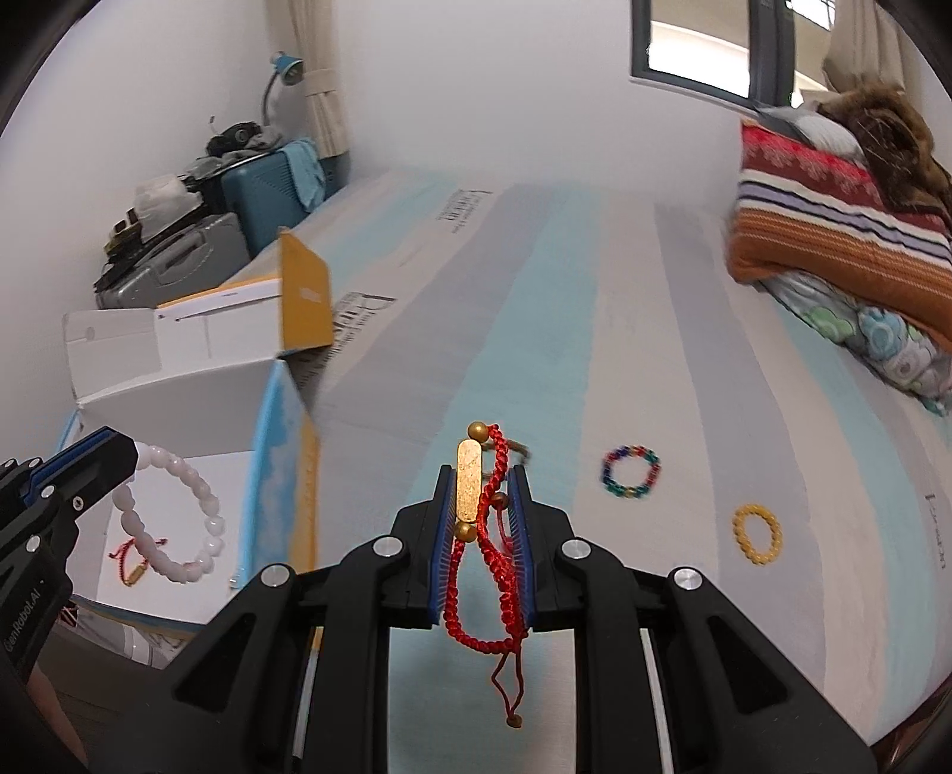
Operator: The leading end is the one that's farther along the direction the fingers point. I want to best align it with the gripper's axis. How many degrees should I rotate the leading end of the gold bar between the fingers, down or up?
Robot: Turn it down by 39 degrees
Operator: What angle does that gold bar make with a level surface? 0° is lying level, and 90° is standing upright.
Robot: 11 degrees
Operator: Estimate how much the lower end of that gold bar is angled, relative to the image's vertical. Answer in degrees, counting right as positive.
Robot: -2
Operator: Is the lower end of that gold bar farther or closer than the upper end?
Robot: Closer
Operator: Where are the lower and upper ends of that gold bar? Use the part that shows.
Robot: [467, 522] and [469, 439]
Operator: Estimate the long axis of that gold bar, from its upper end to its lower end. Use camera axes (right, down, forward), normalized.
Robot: [-0.02, 0.81, -0.59]
